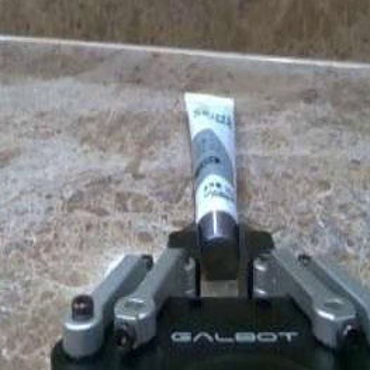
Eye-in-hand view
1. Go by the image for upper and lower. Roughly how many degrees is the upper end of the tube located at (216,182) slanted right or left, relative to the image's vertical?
Left by 4°.
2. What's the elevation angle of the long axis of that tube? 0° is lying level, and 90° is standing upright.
78°.
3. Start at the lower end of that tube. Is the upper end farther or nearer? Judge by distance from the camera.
Farther.
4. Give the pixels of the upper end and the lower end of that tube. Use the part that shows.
(210,90) and (223,279)
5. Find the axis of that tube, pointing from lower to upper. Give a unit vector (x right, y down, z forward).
(0.00, -0.57, 0.82)
